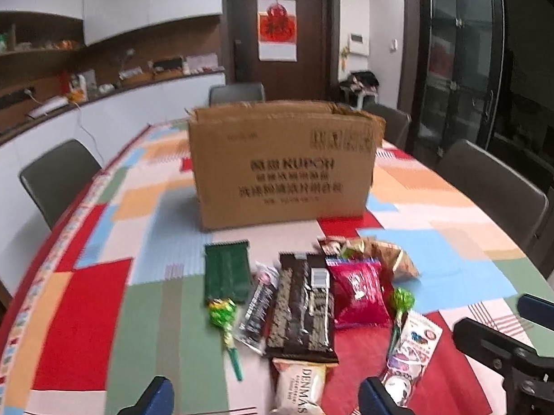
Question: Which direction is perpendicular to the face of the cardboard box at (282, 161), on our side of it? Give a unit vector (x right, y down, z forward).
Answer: x=0.20, y=0.49, z=-0.85

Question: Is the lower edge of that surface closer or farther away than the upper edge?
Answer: Farther away.

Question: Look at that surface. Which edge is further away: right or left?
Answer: Right.

